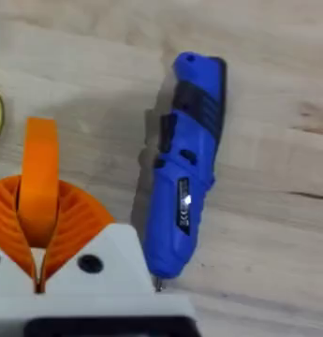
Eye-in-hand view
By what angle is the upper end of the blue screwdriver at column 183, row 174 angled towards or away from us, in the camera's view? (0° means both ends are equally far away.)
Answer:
1 deg towards
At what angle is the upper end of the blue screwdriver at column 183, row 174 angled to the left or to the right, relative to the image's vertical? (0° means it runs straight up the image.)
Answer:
11 deg right
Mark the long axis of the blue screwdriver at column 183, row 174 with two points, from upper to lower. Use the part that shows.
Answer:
column 206, row 53 and column 159, row 291
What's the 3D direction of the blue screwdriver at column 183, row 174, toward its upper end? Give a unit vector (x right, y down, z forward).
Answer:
x=0.18, y=-0.98, z=-0.02
